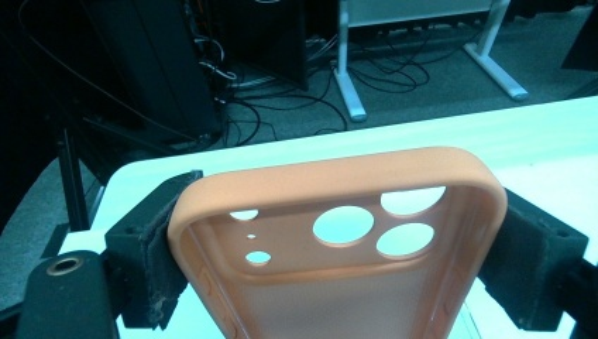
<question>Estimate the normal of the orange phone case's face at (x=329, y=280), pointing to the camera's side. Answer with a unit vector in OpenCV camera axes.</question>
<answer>(0.03, 0.55, -0.84)</answer>
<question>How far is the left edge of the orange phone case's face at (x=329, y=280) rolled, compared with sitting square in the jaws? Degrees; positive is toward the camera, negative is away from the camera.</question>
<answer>2</answer>
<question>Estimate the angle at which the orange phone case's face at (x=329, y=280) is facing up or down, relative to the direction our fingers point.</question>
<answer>down by 16°</answer>
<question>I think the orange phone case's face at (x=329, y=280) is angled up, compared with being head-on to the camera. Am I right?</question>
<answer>no</answer>
